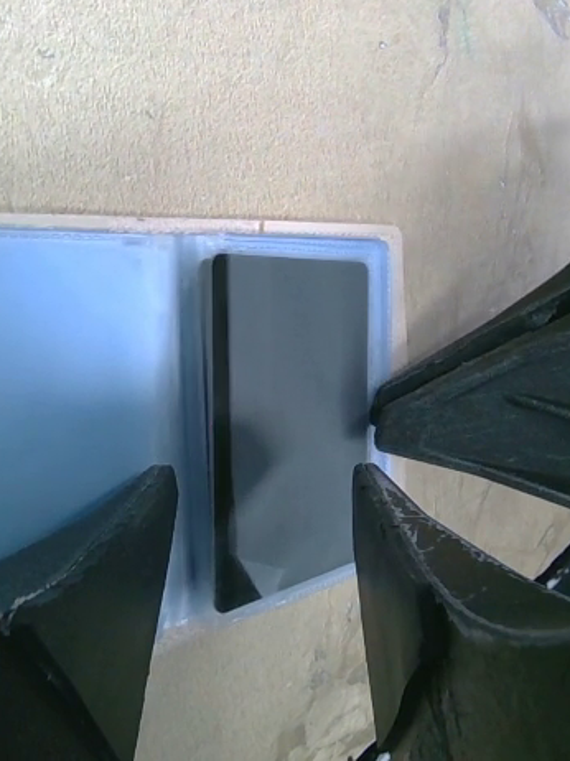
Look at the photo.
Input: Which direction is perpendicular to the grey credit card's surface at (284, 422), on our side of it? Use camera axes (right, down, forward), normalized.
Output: (0.65, 0.09, -0.76)
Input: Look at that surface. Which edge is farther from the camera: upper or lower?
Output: Lower.
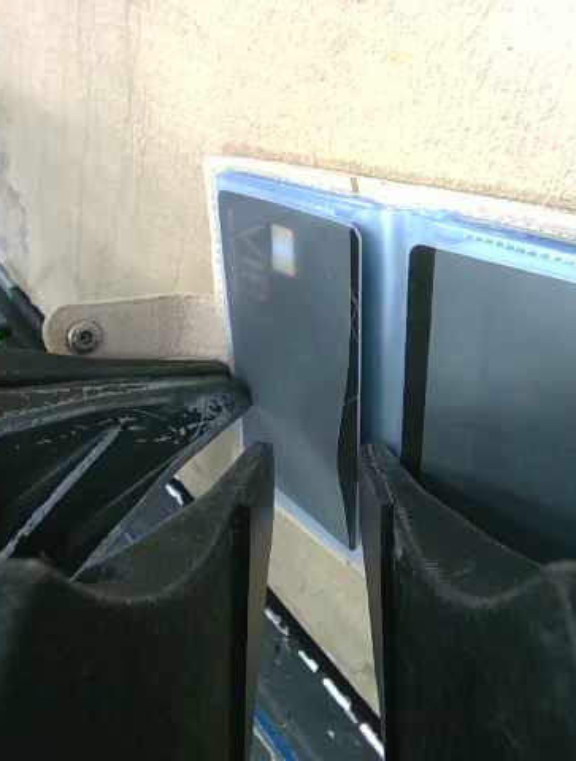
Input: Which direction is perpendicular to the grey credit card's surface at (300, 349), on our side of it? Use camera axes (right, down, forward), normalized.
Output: (-0.80, 0.28, -0.54)
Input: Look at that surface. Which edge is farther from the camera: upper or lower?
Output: Lower.
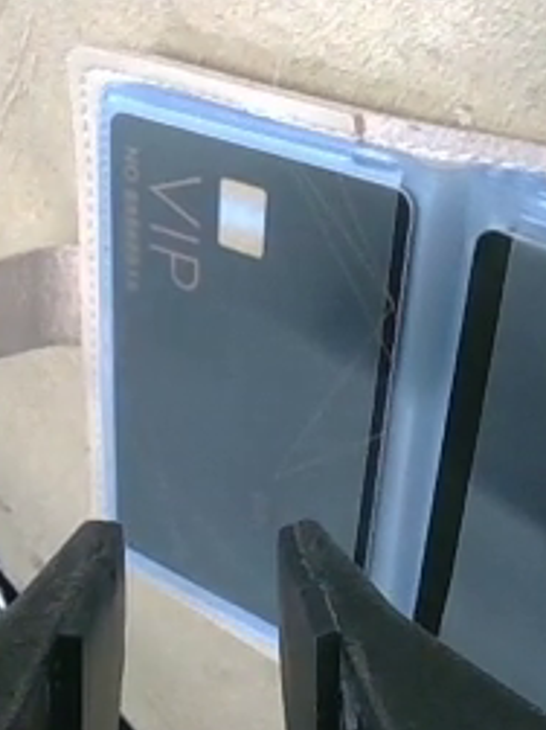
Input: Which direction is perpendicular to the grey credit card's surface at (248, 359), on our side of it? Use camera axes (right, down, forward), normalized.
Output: (-0.64, 0.35, -0.69)
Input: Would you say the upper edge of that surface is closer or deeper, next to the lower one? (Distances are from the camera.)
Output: Closer.
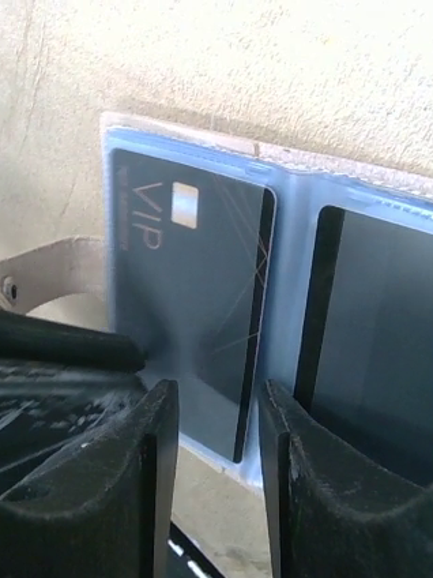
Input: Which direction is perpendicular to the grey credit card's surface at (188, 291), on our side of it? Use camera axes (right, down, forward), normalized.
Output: (-0.62, 0.29, -0.73)
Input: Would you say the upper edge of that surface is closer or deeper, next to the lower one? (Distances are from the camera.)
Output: Closer.
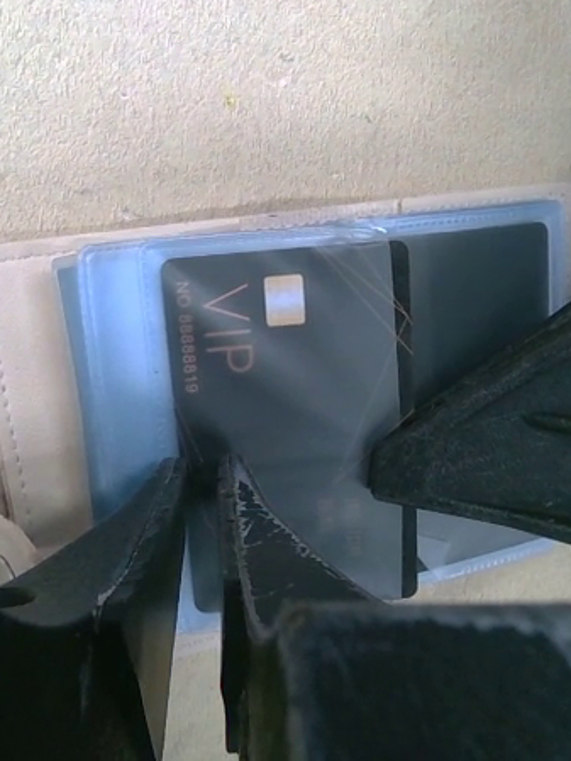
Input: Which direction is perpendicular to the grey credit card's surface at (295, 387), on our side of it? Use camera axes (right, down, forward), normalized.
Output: (0.31, 0.17, -0.94)
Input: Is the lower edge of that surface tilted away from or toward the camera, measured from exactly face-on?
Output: Away.
